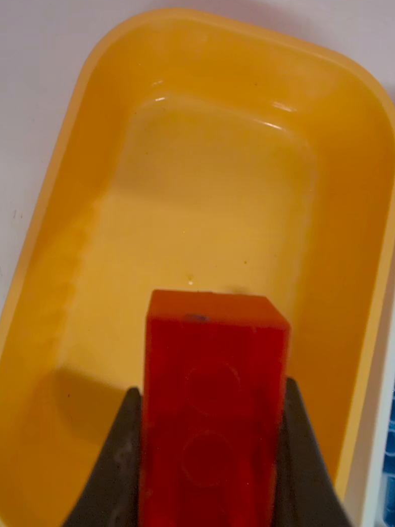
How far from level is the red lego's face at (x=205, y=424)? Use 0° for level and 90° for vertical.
11 degrees.
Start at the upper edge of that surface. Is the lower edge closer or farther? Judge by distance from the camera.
Farther.
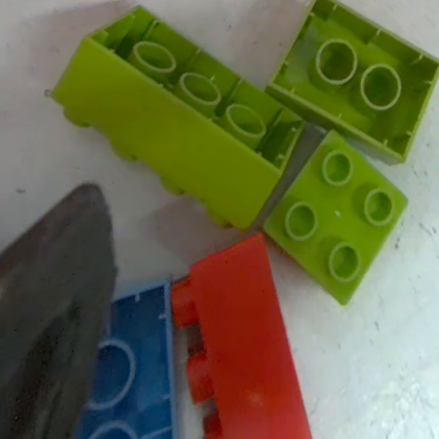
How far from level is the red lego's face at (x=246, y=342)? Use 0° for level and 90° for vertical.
2 degrees.
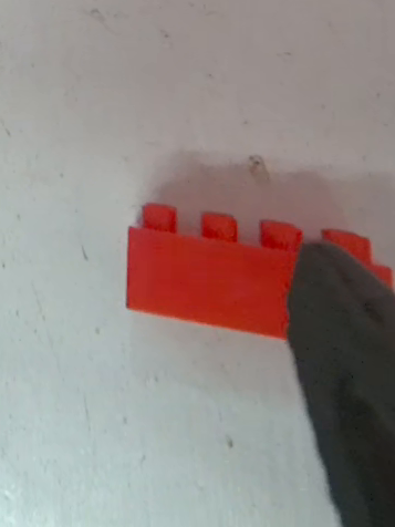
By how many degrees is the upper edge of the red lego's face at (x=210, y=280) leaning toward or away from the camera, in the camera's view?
3 degrees toward the camera.
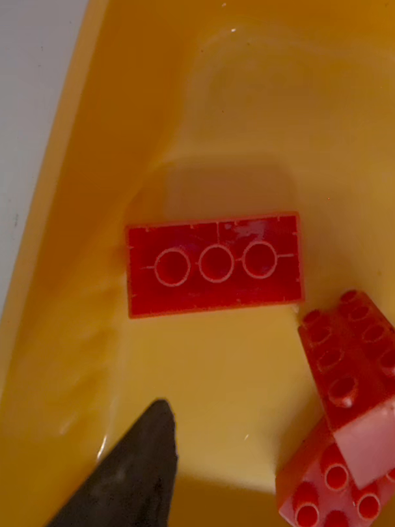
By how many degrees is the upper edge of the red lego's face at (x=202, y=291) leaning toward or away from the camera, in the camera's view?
8 degrees toward the camera.
